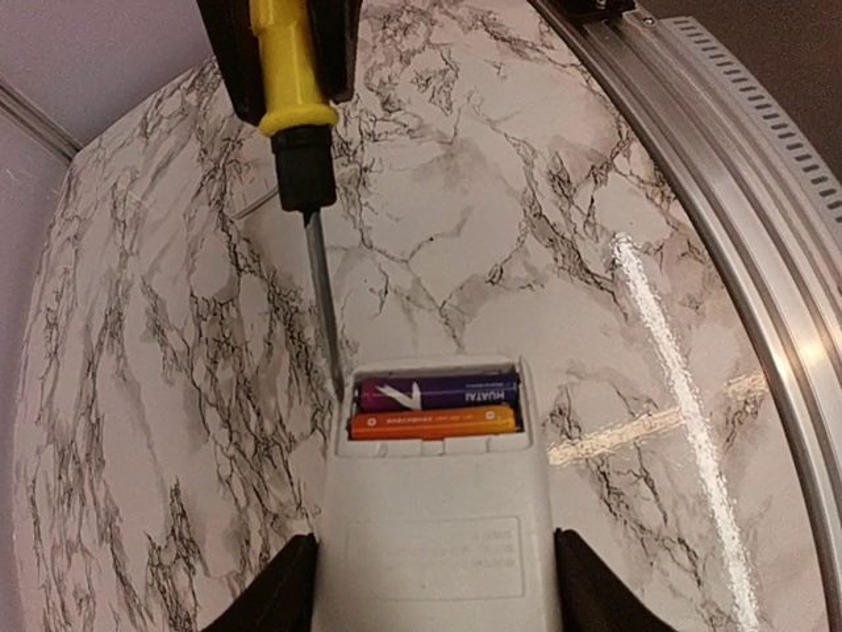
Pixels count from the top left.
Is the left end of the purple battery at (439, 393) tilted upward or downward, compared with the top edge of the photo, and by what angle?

Downward by 4 degrees

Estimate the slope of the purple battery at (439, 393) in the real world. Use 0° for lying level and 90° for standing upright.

11 degrees

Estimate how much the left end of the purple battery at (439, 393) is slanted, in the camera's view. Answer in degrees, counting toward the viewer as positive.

-3

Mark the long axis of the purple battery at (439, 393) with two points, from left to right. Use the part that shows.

(360, 398) and (518, 386)

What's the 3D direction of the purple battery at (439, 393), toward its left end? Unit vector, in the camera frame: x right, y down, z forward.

(-0.99, 0.08, 0.08)

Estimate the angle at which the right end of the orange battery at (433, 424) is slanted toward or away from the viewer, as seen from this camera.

Toward the viewer by 4 degrees

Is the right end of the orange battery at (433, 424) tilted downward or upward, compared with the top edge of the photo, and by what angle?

Upward by 3 degrees

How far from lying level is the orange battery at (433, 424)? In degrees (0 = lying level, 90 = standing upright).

11 degrees

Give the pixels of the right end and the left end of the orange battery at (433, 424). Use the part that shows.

(515, 418) and (350, 427)

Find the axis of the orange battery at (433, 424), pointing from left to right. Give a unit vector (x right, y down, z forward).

(0.99, -0.07, -0.08)

